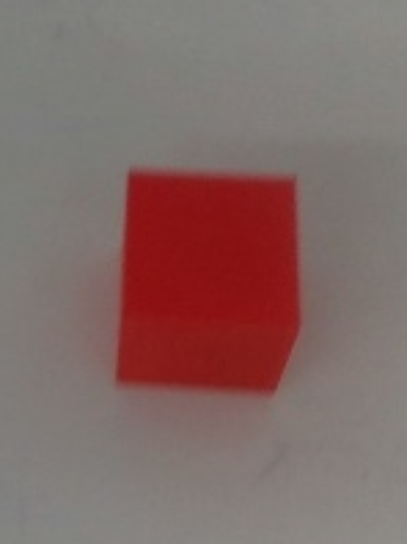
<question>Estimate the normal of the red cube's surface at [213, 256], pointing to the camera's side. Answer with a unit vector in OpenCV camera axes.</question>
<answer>(0.10, -0.47, -0.87)</answer>
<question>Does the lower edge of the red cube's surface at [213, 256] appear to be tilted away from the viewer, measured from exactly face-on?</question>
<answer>no</answer>
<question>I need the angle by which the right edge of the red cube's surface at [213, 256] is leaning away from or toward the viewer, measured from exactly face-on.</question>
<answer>away from the viewer by 7°</answer>
